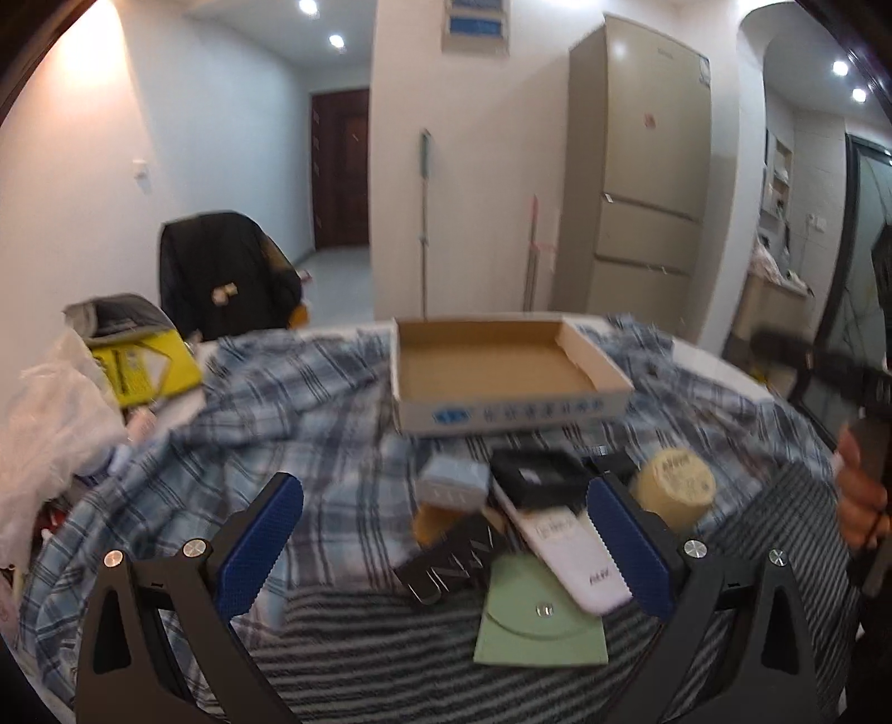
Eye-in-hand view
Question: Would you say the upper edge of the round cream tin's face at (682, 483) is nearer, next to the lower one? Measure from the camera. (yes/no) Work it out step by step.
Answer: Normal (right, down, forward): x=0.03, y=-0.85, z=-0.52
Result: no

